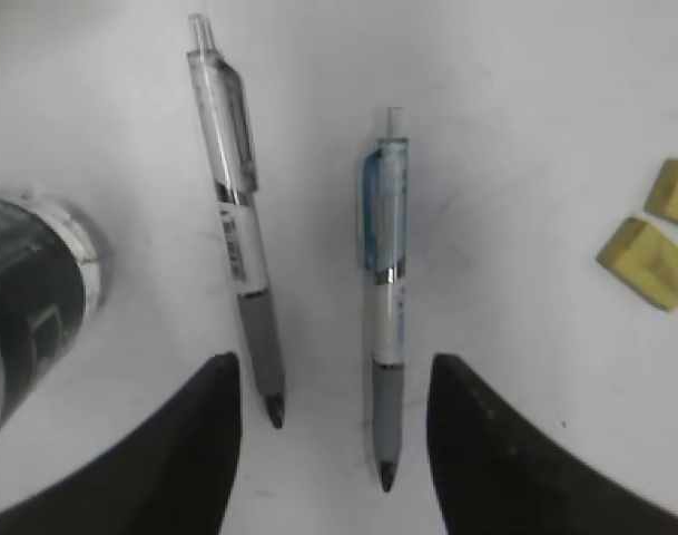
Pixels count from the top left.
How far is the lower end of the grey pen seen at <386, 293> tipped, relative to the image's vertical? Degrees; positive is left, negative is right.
-1
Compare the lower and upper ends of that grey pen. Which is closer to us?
the upper end
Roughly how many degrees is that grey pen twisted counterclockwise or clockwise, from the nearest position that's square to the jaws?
counterclockwise by 3 degrees
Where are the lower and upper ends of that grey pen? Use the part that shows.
<388, 492> and <384, 108>
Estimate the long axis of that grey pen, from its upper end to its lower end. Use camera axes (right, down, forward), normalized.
(0.03, 0.96, 0.27)
